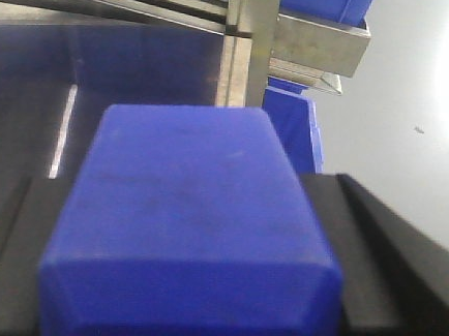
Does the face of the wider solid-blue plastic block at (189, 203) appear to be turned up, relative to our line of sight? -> yes
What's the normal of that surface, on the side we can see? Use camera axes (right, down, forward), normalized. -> (0.02, -0.84, -0.54)
